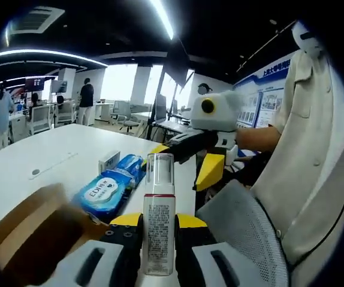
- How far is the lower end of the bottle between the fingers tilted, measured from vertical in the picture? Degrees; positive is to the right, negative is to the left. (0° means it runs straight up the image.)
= -1
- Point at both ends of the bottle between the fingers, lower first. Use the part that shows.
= column 158, row 275 and column 160, row 153
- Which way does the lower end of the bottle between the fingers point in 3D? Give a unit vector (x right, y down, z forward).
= (0.03, 0.88, -0.47)
